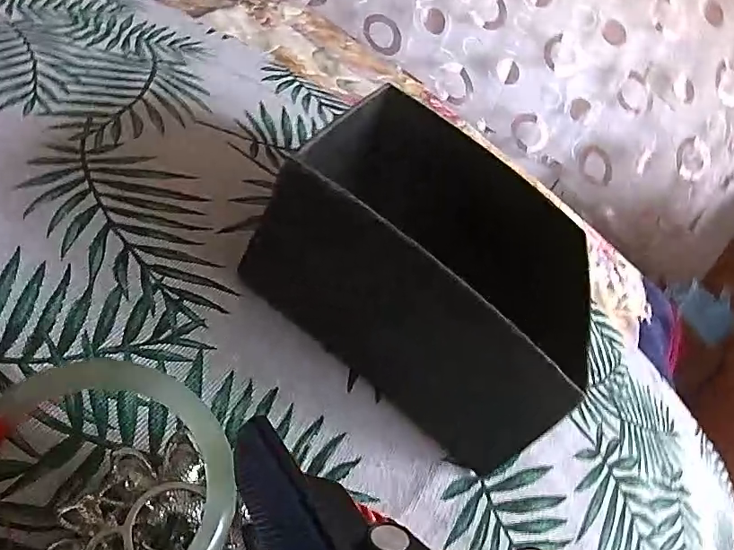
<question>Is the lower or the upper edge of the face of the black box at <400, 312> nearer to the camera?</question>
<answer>Upper</answer>
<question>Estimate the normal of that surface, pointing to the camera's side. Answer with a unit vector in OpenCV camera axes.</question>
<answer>(-0.34, 0.47, -0.81)</answer>
